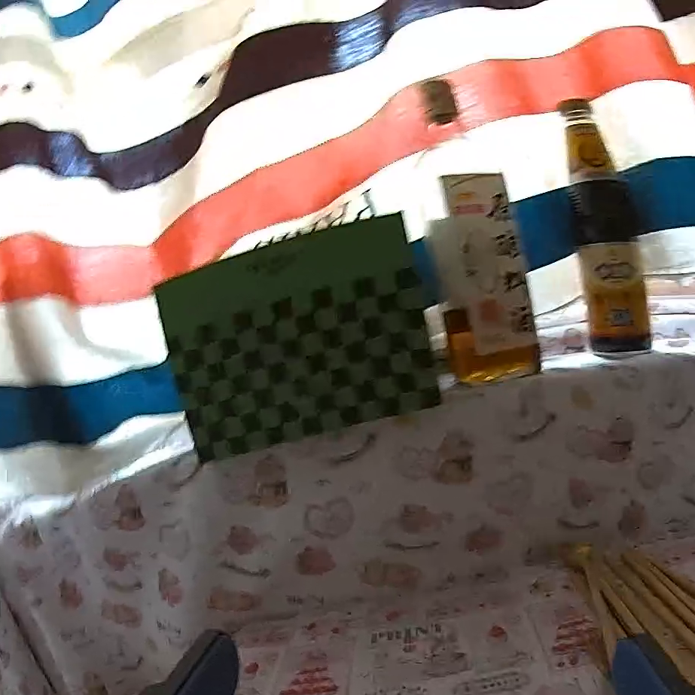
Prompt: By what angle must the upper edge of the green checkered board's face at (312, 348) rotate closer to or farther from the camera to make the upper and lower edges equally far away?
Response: turn it farther from the camera by 4 deg

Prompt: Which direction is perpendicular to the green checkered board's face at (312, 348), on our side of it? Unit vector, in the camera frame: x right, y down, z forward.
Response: x=-0.05, y=0.07, z=-1.00

